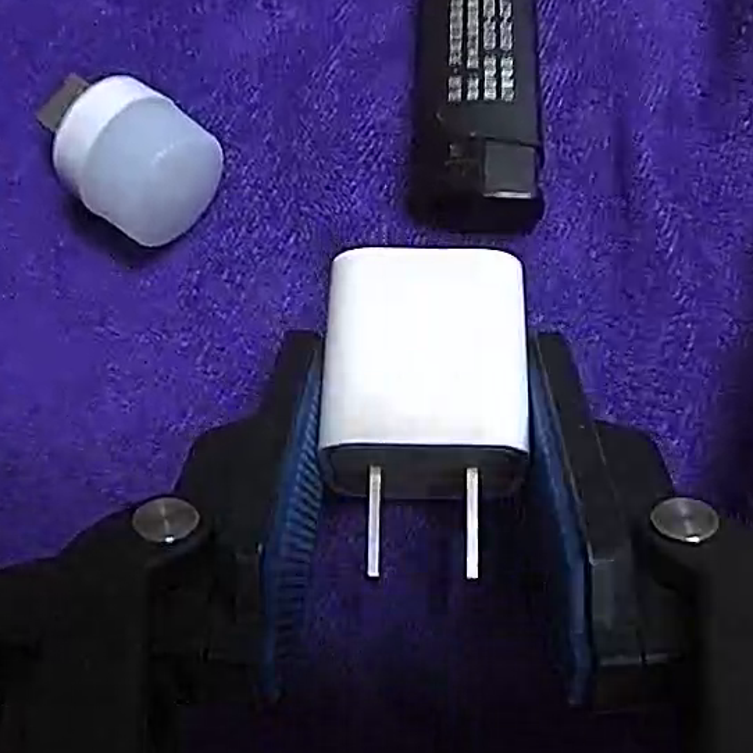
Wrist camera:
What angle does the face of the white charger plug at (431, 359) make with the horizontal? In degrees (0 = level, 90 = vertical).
6°

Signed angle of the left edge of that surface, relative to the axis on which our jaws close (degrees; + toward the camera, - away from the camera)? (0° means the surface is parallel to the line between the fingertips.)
0

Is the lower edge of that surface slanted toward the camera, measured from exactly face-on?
yes

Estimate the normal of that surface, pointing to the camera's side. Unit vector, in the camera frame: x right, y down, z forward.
x=-0.04, y=-0.36, z=-0.93

